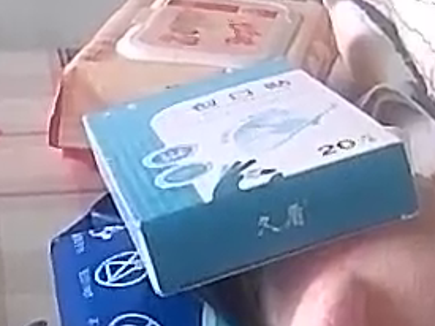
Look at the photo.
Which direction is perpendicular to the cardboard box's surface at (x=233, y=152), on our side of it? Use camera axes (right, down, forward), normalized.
[-0.26, -0.91, -0.32]
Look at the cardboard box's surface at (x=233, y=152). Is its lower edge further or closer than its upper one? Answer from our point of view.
Closer.
